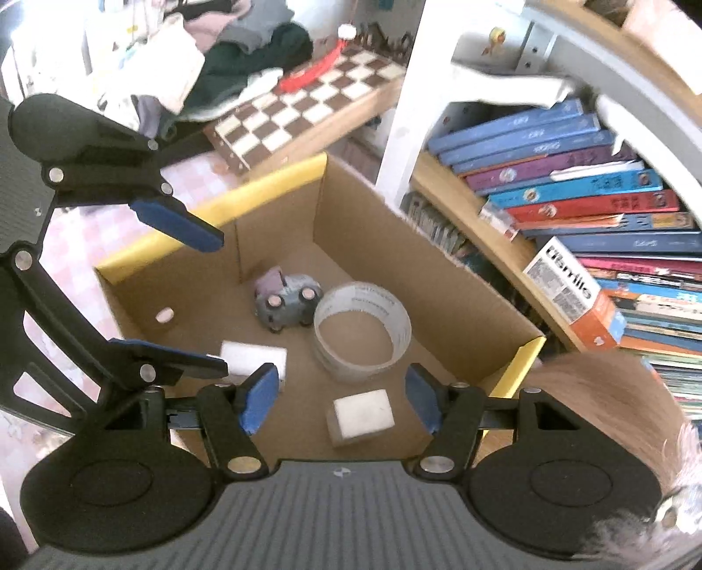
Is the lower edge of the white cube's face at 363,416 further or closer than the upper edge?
closer
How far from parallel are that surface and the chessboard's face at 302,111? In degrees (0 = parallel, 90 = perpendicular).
22 deg
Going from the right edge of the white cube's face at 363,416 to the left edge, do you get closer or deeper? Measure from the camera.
closer
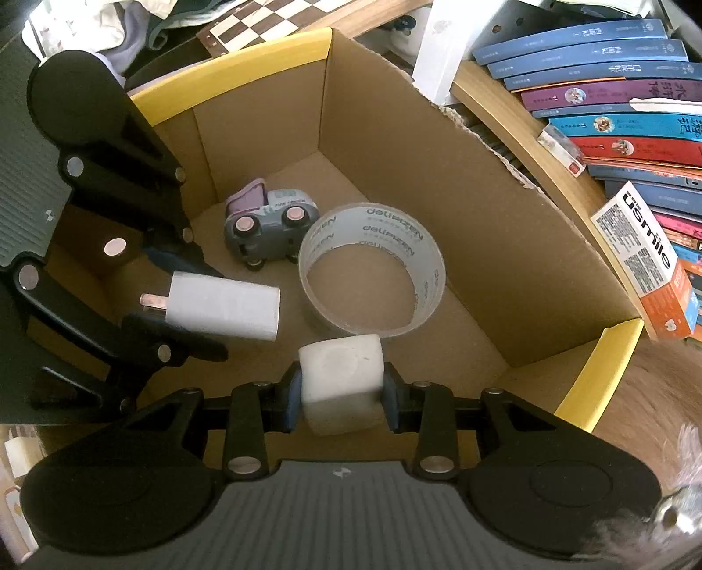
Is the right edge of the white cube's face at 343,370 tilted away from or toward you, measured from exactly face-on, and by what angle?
5 deg toward
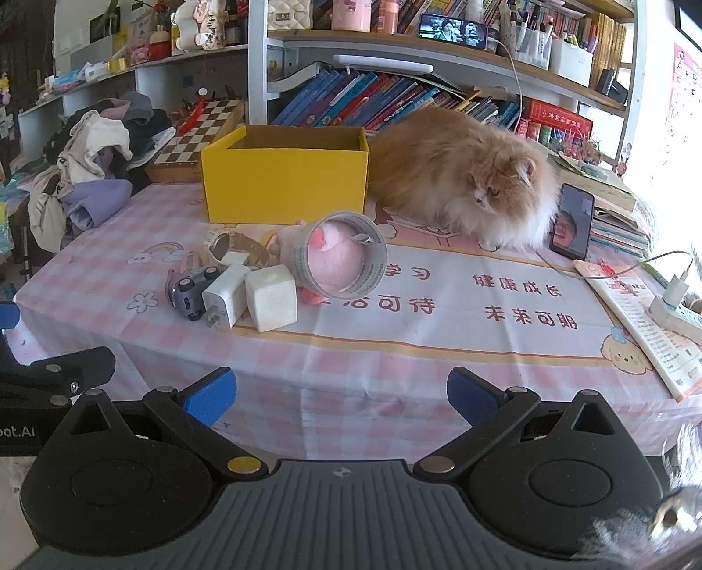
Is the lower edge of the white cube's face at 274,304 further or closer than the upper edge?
further
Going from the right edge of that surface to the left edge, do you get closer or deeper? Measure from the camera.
closer
